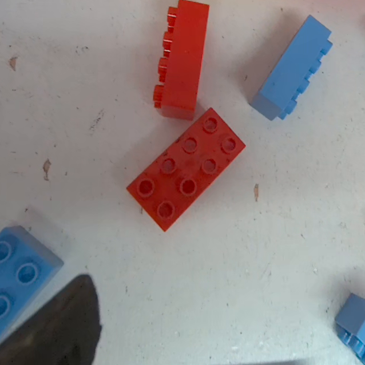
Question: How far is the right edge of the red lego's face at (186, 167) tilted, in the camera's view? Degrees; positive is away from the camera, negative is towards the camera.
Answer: 2

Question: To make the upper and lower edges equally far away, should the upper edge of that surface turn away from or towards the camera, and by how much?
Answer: turn it 5 degrees towards the camera

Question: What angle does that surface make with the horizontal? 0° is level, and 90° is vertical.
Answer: 1 degree

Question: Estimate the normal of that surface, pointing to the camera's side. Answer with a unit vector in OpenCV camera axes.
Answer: [0.03, -0.05, -1.00]

